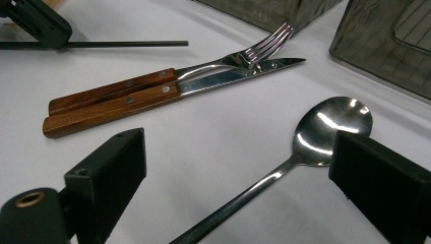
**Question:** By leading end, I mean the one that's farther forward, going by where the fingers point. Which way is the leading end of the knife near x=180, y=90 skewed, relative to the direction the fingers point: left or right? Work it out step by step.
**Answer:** Ends: right x=304, y=57; left x=41, y=128
Axis, left to right (right, down, forward): [0.94, -0.29, 0.18]
Fingers: [-0.01, -0.29, 0.96]
Result: Right.

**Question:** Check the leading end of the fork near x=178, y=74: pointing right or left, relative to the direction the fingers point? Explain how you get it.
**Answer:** Ends: right x=296, y=44; left x=46, y=108
Axis, left to right (right, down, forward): [0.93, -0.29, 0.20]
Fingers: [-0.01, -0.29, 0.96]
Result: Right.

